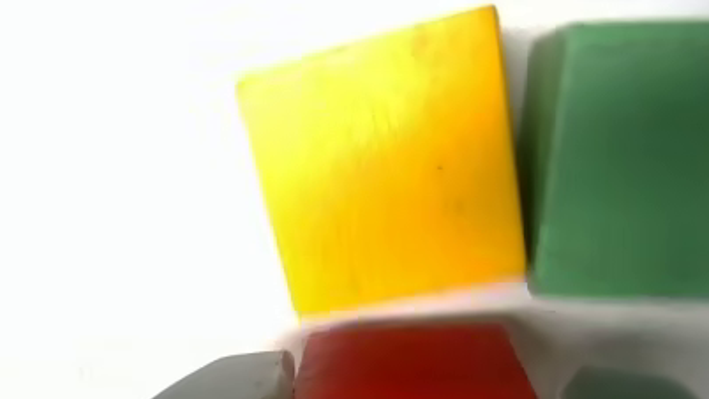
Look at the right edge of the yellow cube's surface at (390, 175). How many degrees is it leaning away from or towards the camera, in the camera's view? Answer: 0 degrees
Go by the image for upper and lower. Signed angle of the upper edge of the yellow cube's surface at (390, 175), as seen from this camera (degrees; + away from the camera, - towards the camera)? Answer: -6
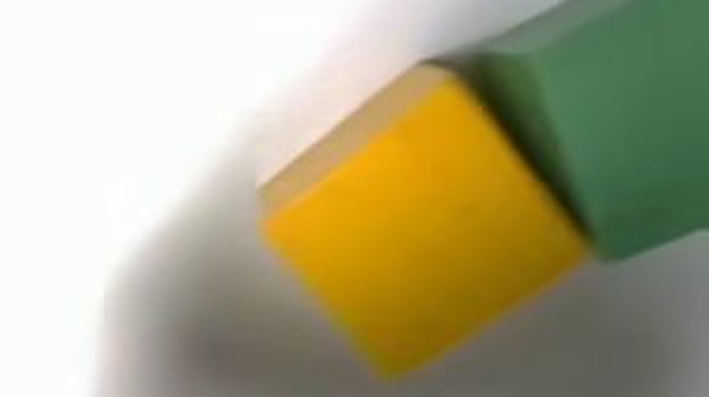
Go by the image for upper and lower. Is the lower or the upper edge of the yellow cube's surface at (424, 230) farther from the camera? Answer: lower
